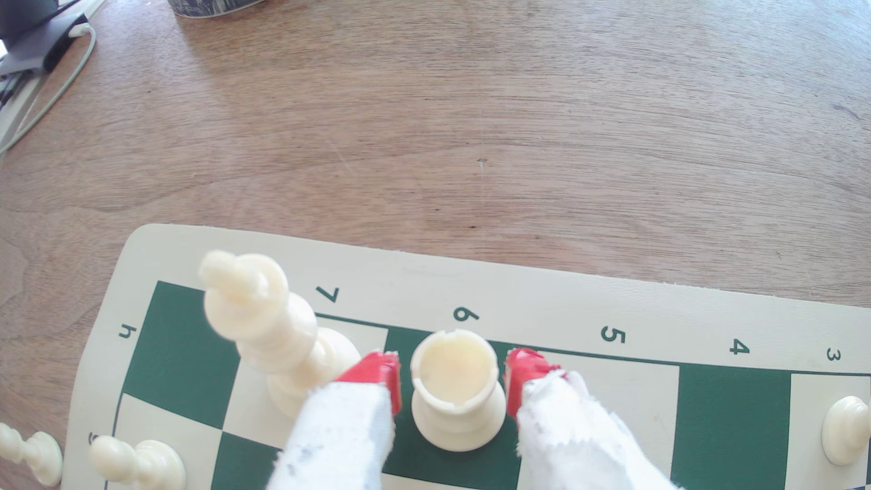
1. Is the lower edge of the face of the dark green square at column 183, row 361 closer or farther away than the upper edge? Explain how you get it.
Normal (right, down, forward): [-0.07, -0.50, -0.86]
Result: closer
